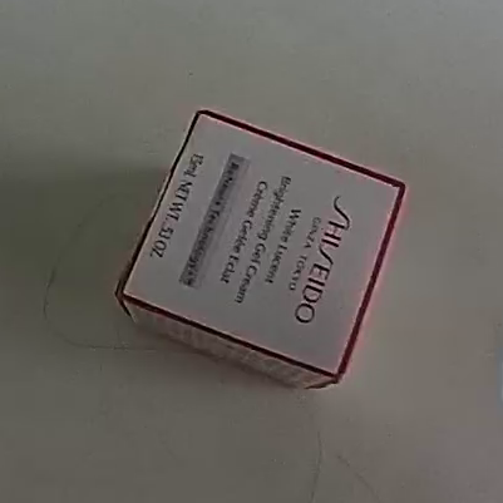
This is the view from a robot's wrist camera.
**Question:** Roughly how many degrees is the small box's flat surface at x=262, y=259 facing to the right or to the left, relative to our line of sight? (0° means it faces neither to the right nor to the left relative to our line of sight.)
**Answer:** Right by 1 deg.

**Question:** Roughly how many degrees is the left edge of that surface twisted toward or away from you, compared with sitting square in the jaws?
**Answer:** Away by 4 deg.

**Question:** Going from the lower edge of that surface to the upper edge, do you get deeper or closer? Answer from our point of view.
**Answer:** Deeper.

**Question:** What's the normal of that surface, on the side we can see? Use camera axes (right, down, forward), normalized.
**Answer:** (0.00, -0.21, -0.98)

